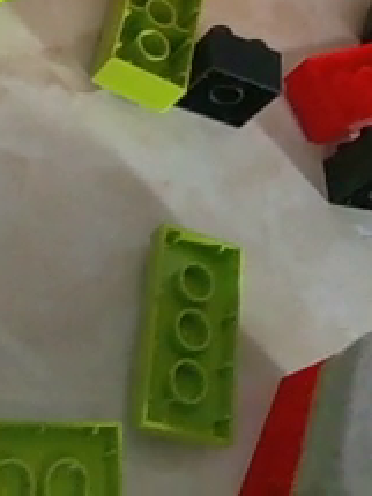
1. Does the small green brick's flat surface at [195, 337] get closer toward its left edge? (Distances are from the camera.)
Yes.
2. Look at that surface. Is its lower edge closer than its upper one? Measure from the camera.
Yes.
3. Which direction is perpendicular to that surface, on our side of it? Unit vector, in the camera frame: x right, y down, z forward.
(0.45, -0.34, -0.82)
